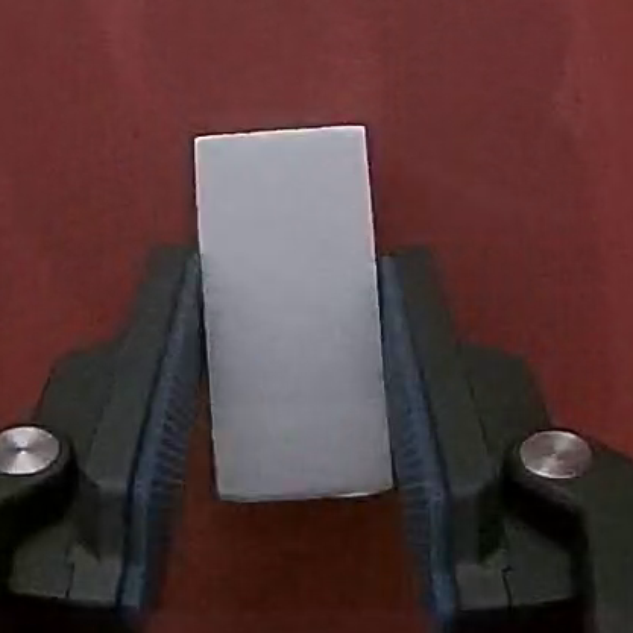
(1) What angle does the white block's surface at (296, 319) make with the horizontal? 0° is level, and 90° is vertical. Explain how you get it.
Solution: Normal (right, down, forward): x=0.01, y=0.04, z=-1.00
Up: x=-0.14, y=0.09, z=-0.99
Result: 9°
